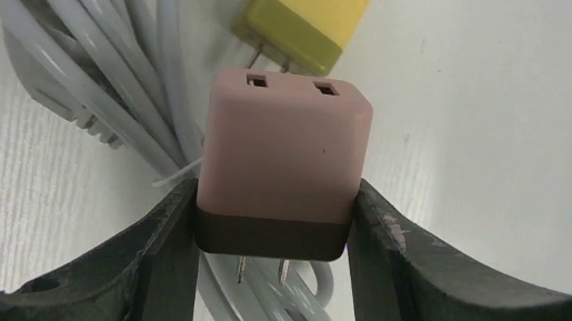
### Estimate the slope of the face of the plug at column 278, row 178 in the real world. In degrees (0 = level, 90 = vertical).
22°

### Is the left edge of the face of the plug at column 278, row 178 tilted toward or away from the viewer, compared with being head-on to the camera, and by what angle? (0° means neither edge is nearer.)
Toward by 5°

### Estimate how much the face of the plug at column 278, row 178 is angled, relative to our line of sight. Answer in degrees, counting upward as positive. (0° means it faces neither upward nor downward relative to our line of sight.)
-25

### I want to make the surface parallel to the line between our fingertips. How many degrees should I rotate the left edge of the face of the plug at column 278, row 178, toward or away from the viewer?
Turn it away from the viewer by 4°

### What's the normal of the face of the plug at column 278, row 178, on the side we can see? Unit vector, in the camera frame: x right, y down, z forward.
[0.09, 0.39, -0.92]

